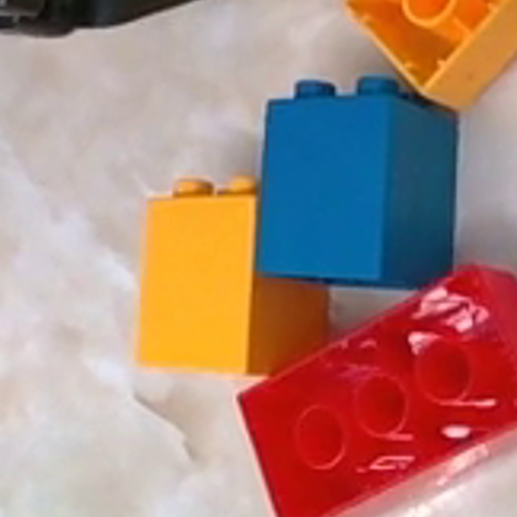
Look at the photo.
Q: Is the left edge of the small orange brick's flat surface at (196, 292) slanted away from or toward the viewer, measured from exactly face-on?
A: away
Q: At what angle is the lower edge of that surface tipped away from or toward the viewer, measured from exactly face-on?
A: 6° toward
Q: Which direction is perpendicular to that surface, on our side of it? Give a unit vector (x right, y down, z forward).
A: [-0.59, -0.10, -0.80]
